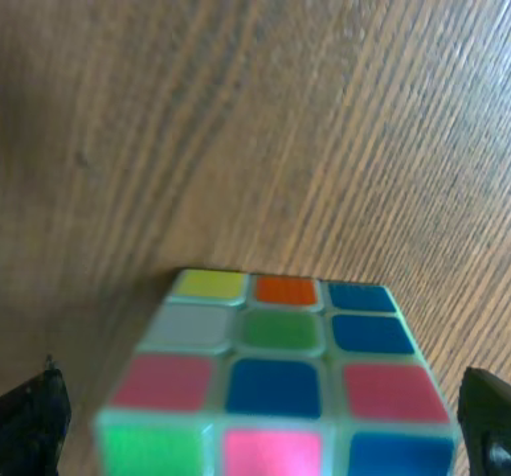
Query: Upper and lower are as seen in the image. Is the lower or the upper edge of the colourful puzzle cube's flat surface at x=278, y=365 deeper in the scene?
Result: The upper edge
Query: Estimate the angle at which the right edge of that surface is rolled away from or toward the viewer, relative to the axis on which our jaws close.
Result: Away from the viewer by 1 degree
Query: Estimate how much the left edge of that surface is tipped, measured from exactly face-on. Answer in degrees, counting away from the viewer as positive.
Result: -5
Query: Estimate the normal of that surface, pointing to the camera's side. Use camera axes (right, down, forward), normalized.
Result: [0.03, -0.95, -0.32]
